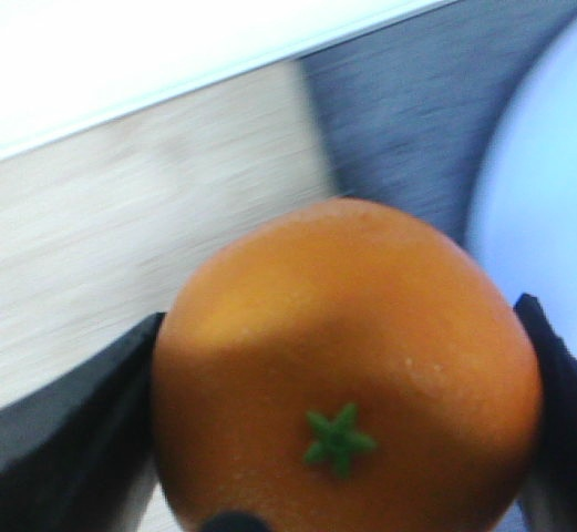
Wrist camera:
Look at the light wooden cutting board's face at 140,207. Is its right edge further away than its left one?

no

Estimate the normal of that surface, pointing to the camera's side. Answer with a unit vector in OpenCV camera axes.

[-0.10, -0.01, -1.00]

